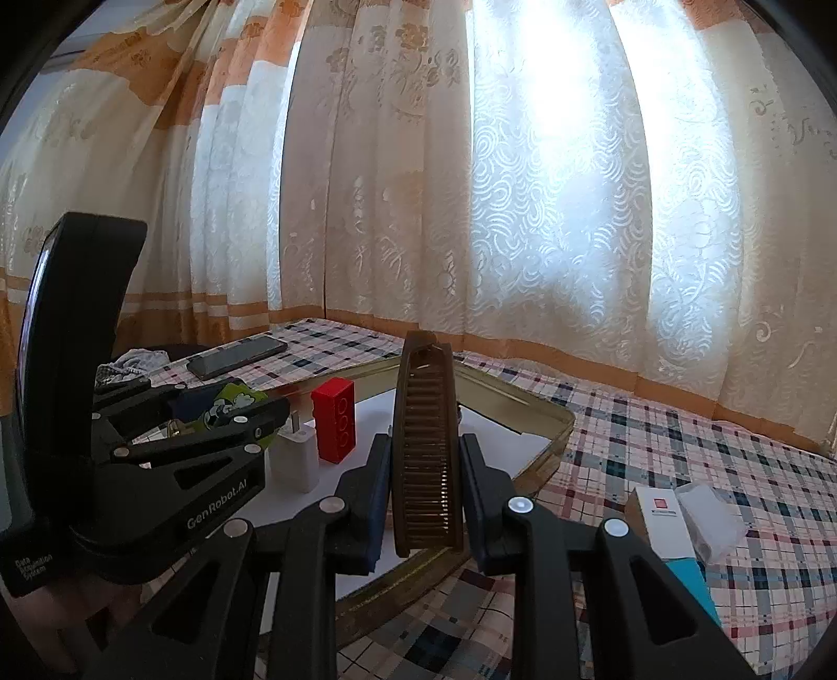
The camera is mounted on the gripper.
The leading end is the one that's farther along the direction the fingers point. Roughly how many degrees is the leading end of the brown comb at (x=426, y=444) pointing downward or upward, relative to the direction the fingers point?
38° upward
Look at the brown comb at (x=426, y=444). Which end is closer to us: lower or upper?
the lower end
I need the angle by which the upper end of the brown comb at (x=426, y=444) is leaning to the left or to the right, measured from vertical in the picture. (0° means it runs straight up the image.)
0°
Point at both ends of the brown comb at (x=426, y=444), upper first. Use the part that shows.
(x=425, y=330) and (x=426, y=557)
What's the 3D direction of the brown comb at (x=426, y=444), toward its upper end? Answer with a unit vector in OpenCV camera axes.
[0.01, -0.76, 0.65]
